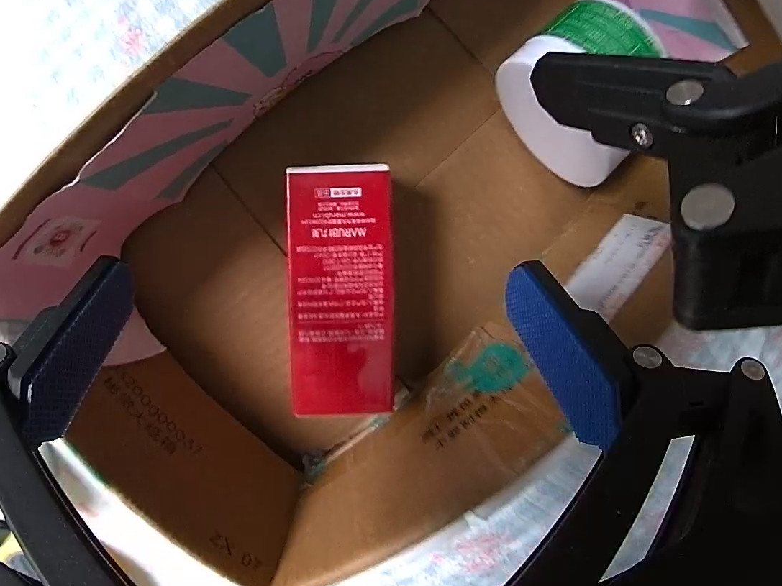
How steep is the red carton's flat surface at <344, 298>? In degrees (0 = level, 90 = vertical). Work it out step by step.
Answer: Normal (right, down, forward): (0.12, 0.17, -0.98)
Up: (0.13, 0.18, -0.98)
Result: 0°.
